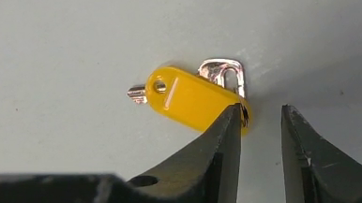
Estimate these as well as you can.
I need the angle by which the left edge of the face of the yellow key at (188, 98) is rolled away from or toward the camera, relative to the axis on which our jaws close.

7 degrees away from the camera.

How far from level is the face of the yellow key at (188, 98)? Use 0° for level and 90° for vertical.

3 degrees.

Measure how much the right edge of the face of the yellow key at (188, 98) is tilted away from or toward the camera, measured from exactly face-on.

19 degrees toward the camera.

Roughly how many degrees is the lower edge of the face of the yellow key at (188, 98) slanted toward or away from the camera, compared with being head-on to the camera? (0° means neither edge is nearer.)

7 degrees away from the camera.

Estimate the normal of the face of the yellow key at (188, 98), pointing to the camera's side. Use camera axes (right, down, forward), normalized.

(-0.34, 0.13, -0.93)

